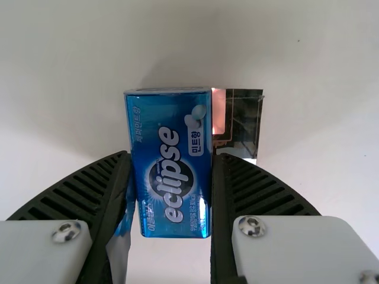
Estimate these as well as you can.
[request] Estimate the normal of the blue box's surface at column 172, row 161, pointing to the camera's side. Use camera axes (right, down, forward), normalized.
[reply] [-0.05, 0.33, -0.94]
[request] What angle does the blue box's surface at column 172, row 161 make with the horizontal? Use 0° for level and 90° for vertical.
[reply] 5 deg
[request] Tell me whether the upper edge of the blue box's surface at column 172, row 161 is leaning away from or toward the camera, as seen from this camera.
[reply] toward the camera
